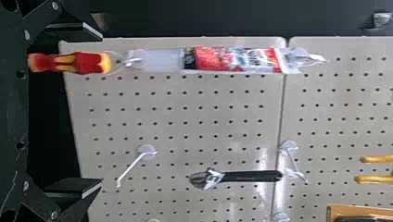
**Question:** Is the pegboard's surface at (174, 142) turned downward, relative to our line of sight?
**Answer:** Yes.

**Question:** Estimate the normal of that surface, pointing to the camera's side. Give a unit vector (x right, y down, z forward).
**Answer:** x=0.04, y=0.24, z=-0.97

